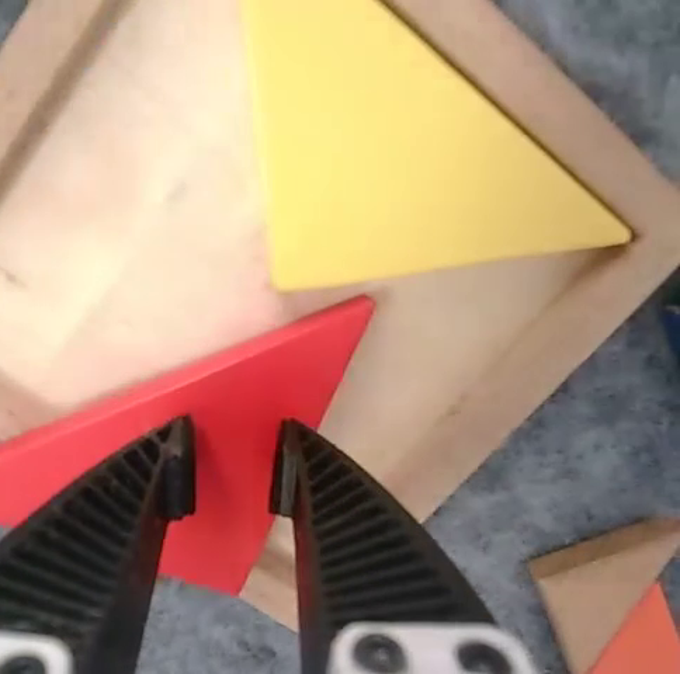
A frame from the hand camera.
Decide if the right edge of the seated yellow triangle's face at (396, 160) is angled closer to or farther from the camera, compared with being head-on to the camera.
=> farther from the camera
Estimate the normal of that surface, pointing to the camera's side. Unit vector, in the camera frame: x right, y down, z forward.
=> [0.15, 0.33, -0.93]
